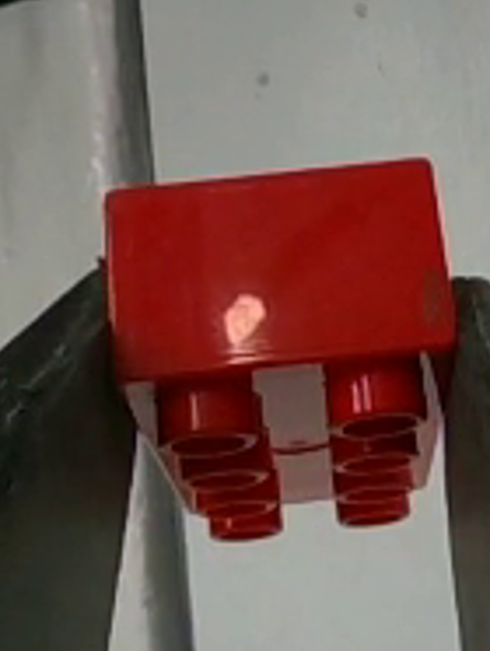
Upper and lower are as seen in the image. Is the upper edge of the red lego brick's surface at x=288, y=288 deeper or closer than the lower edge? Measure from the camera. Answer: Deeper.
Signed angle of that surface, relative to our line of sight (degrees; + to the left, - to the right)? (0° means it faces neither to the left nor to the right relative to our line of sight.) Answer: 3
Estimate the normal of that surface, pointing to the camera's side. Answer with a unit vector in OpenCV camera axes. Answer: x=-0.08, y=-0.27, z=-0.96
